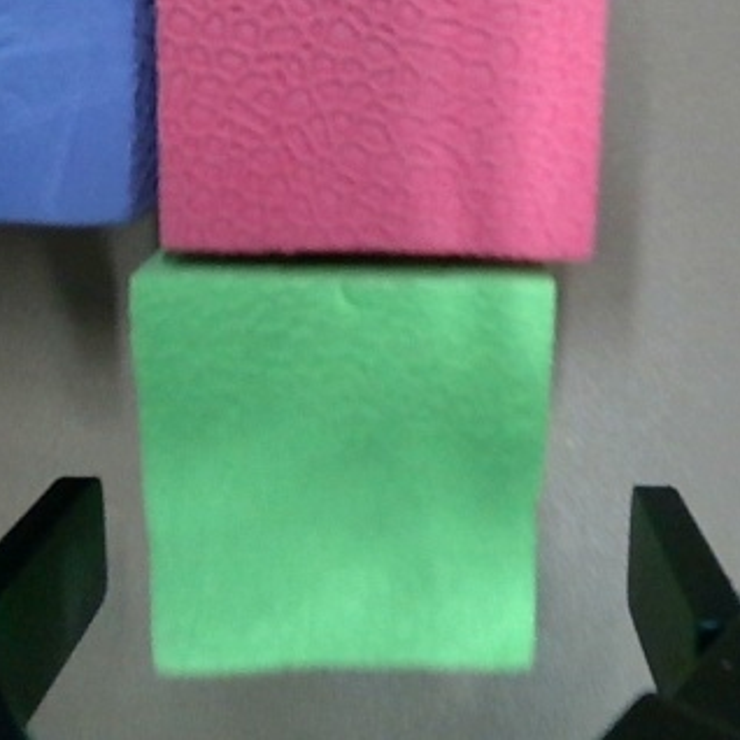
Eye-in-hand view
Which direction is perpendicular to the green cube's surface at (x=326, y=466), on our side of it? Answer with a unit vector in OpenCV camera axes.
x=0.01, y=0.37, z=-0.93

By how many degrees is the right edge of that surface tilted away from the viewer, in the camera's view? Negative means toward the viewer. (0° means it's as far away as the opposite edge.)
-2

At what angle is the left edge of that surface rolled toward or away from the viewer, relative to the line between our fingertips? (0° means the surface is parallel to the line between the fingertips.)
4° toward

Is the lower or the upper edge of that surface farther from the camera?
lower

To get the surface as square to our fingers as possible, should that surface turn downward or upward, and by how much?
turn it 5° up

